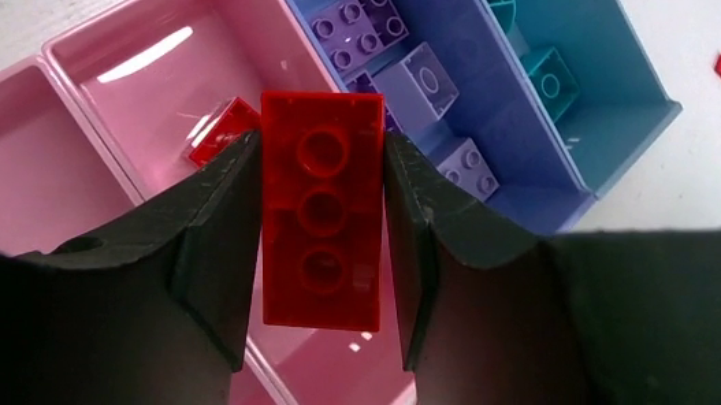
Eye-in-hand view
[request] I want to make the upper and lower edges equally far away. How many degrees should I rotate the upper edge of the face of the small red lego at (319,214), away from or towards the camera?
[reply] Turn it 13° away from the camera
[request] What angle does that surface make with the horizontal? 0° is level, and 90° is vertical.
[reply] 26°
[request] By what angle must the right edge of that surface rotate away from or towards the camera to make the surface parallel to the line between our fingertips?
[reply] Turn it 2° away from the camera
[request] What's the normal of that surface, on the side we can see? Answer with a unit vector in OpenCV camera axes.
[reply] (0.00, 0.20, -0.98)
